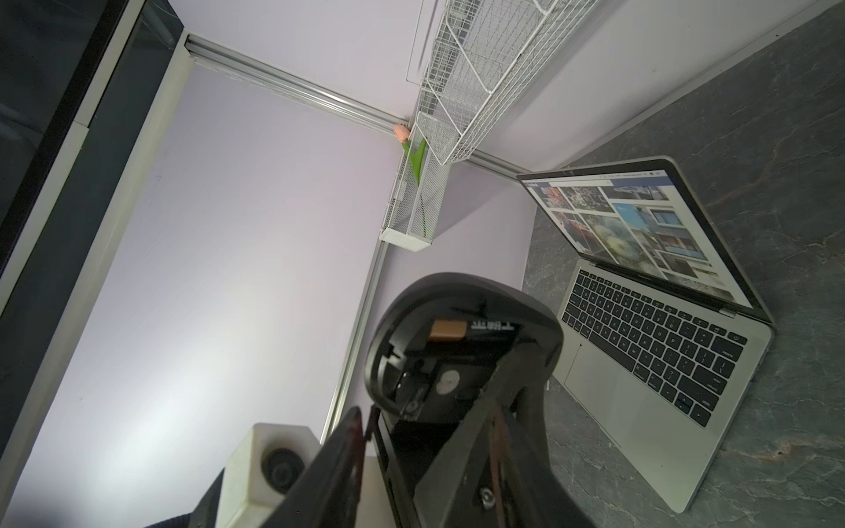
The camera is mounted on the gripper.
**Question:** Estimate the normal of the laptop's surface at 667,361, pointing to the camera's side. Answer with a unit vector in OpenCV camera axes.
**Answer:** x=-0.95, y=-0.27, z=-0.17

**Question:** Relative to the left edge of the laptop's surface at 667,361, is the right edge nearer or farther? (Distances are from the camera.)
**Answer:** nearer

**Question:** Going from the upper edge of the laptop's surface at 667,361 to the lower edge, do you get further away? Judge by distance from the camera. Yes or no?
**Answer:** no

